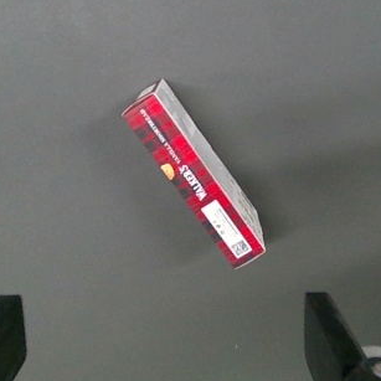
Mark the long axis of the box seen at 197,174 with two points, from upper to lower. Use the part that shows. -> 139,93 and 257,257
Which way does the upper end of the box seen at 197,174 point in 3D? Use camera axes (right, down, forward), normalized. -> (-0.57, -0.77, -0.29)
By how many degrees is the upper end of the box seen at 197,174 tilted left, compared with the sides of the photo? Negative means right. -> 36
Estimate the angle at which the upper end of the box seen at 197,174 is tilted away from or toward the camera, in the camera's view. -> 17° toward
